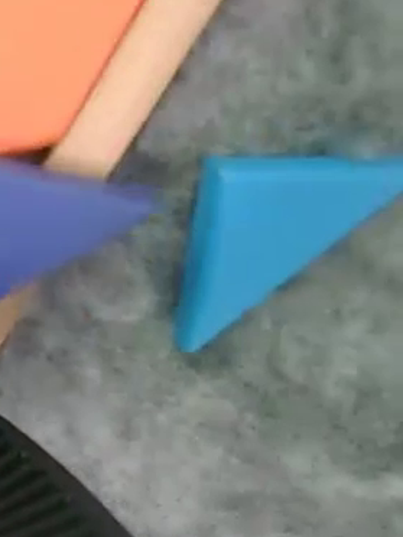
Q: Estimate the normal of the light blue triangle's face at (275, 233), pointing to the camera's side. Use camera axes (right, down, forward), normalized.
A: x=0.34, y=0.36, z=-0.87
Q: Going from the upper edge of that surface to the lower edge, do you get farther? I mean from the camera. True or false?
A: true
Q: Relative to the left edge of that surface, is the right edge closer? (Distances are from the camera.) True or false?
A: false
